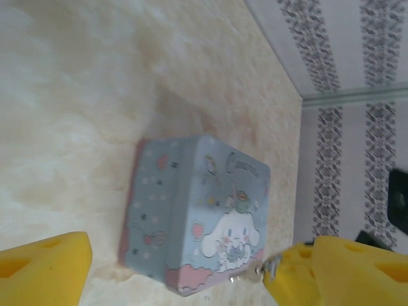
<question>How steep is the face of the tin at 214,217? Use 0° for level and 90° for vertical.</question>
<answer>1 deg</answer>
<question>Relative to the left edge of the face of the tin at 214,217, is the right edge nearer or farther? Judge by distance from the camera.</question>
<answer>Farther</answer>
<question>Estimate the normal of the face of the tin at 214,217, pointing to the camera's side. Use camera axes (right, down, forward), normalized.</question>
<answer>[0.82, 0.01, -0.57]</answer>
